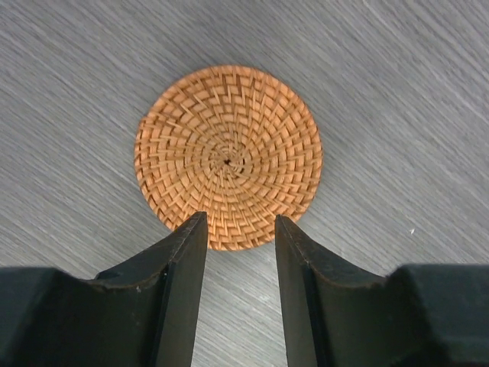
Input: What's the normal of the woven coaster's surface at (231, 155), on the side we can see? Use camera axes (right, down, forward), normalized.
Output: x=0.03, y=0.23, z=-0.97
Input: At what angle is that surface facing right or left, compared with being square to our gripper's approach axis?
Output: Right by 2 deg
